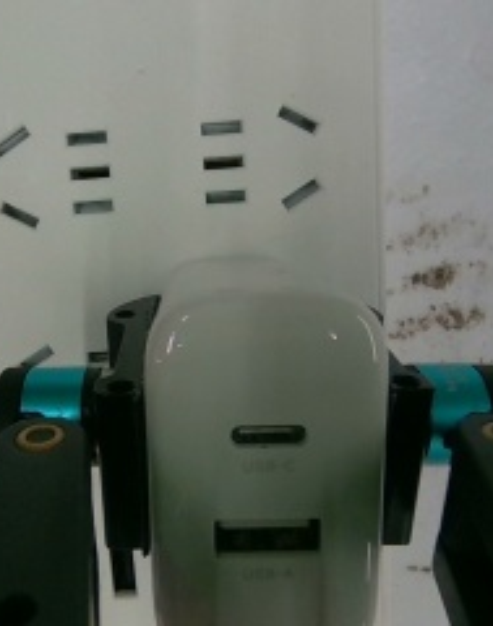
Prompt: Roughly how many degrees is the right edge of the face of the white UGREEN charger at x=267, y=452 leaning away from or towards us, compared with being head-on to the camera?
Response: Away by 7°.

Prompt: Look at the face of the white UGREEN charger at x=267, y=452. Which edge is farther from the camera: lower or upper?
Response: Lower.

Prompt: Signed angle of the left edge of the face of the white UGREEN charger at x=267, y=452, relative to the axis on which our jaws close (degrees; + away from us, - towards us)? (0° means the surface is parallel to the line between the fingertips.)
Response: 2

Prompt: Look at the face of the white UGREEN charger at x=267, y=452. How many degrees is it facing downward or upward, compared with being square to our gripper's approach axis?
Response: Up by 8°.

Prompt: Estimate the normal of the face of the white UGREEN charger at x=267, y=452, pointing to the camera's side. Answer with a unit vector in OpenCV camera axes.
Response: (0.08, 0.15, -0.99)

